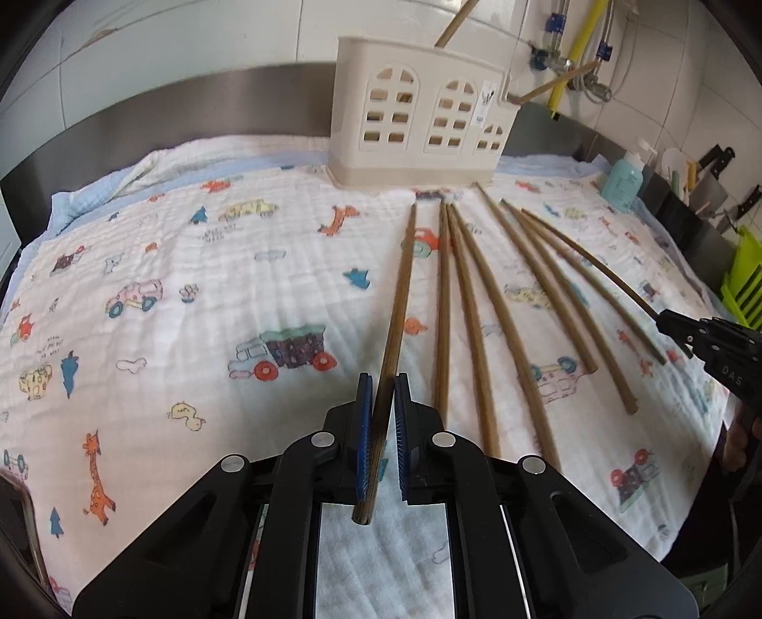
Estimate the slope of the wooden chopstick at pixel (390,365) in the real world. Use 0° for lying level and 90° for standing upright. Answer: 1 degree
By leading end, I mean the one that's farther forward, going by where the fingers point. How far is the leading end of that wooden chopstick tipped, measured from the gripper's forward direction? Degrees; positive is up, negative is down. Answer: 32
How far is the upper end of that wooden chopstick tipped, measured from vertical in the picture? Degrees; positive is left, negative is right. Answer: -9
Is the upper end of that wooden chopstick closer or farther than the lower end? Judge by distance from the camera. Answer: farther
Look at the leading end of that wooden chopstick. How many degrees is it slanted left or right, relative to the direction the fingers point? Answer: right by 10 degrees
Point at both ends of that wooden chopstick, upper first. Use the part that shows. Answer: (413,203) and (363,524)
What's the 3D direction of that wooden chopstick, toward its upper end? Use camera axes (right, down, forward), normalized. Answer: [0.15, -0.73, 0.66]
